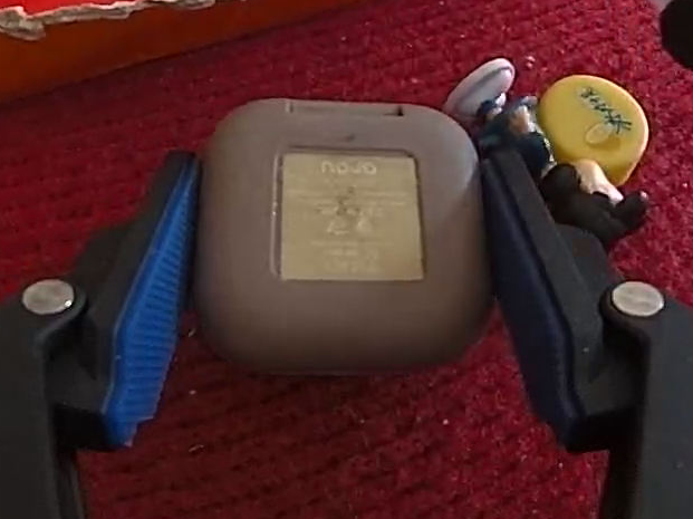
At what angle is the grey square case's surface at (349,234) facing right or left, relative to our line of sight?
5° right
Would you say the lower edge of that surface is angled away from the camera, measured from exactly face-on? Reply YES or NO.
NO
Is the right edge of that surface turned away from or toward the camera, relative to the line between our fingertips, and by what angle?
3° away from the camera
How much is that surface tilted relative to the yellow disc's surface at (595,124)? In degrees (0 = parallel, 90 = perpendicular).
6°
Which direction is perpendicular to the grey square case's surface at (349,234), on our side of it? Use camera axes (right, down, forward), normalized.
x=0.07, y=-0.30, z=-0.95
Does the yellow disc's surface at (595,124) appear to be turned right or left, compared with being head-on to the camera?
right
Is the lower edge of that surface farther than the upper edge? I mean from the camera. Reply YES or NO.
NO
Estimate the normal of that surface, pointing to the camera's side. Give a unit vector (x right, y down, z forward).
x=0.11, y=-0.39, z=-0.91
